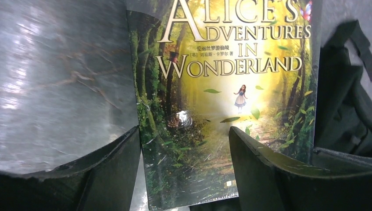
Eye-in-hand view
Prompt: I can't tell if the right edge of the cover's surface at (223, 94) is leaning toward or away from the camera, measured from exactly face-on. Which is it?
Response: Away.

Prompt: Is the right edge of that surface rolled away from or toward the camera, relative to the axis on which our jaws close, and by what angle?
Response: 11 degrees away.

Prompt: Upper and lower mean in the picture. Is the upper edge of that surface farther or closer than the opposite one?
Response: Closer.

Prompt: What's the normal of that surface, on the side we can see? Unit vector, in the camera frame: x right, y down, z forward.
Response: (0.18, 0.18, -0.97)

